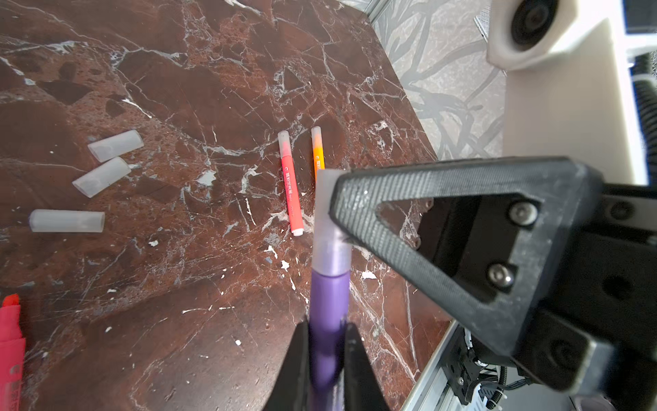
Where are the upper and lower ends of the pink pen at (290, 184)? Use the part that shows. (282, 130) and (298, 236)
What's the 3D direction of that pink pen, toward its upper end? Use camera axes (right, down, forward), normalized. x=-0.19, y=-0.95, z=0.26
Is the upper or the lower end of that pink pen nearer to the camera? lower
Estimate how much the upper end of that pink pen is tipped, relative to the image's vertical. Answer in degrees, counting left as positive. 9
